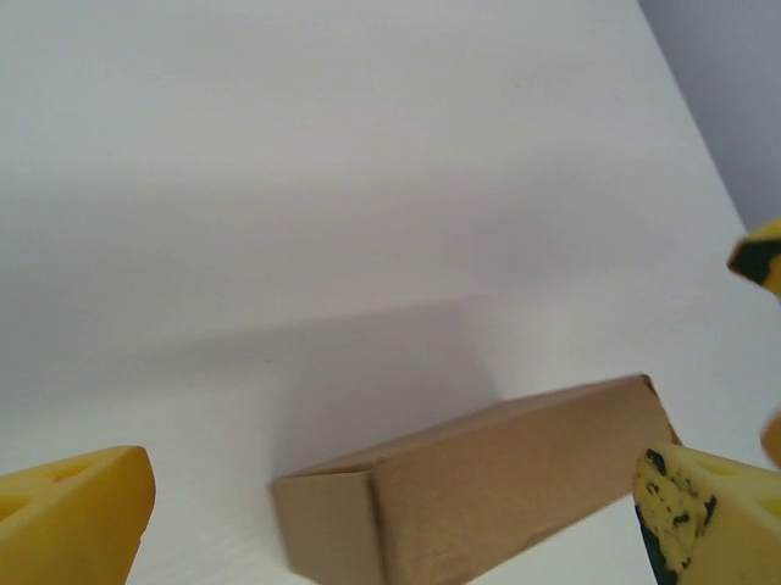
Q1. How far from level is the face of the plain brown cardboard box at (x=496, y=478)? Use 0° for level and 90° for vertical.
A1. 1 degree

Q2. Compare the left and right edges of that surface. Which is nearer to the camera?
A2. Left

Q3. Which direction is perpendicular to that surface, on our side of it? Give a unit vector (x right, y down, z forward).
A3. x=0.50, y=-0.32, z=-0.81

